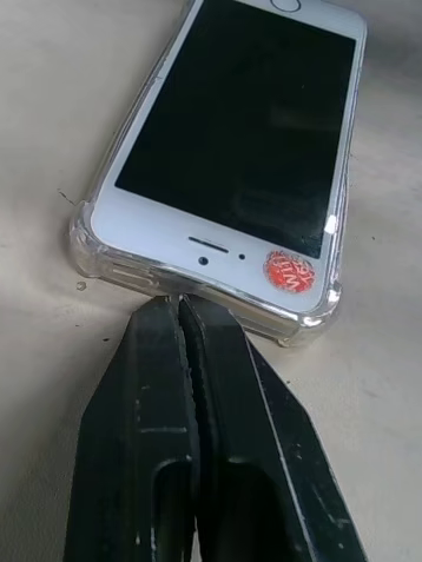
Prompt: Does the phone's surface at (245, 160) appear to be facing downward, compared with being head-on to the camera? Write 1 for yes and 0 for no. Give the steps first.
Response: Normal (right, down, forward): (0.31, -0.46, -0.84)
Result: 0

